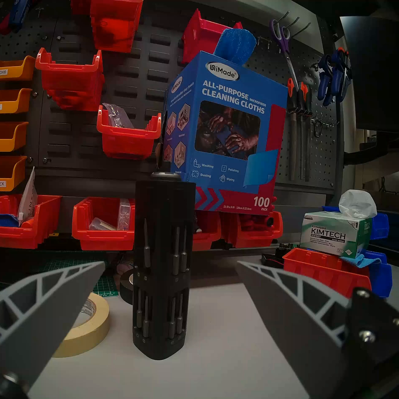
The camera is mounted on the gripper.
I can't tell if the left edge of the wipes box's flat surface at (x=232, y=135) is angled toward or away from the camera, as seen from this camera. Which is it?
toward
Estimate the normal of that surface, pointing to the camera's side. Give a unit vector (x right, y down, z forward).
[0.44, 0.15, -0.89]
